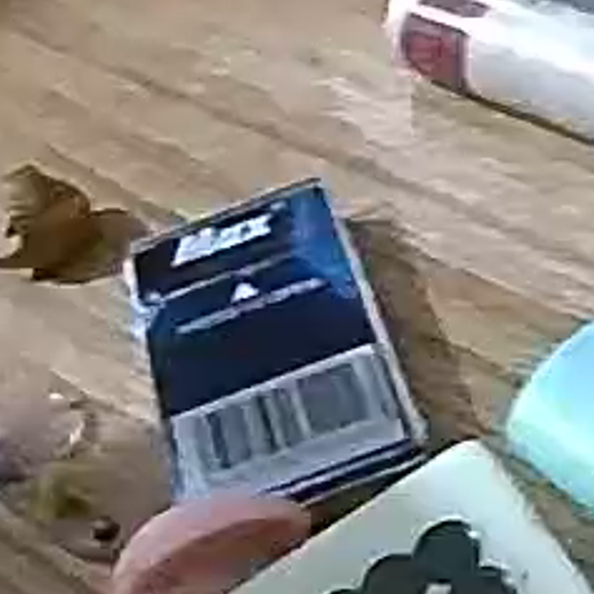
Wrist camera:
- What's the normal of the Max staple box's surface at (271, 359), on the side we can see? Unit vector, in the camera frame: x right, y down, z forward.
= (-0.26, -0.69, -0.68)
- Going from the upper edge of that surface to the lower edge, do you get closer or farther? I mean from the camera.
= closer
